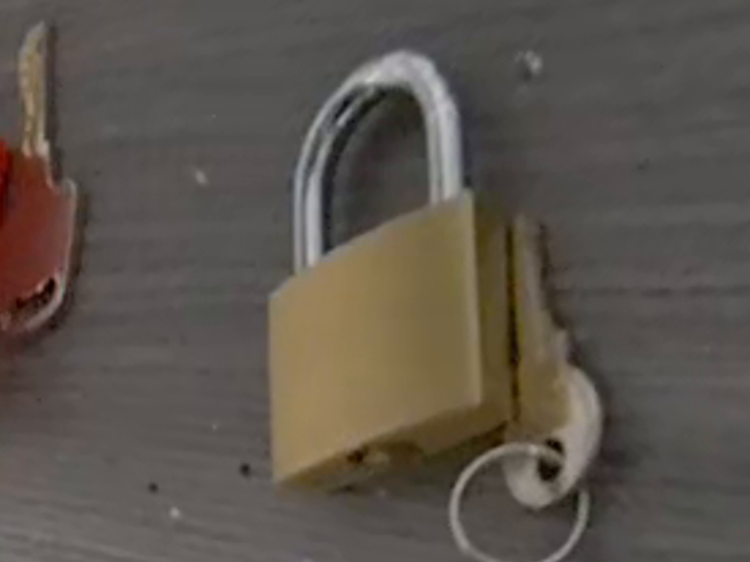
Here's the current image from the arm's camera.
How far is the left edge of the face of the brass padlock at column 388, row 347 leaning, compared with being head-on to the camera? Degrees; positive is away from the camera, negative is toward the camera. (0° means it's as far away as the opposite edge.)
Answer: 44
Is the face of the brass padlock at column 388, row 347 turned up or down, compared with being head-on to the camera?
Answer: up
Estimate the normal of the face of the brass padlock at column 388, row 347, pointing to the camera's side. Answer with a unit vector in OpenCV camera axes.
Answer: x=-0.68, y=-0.26, z=-0.69
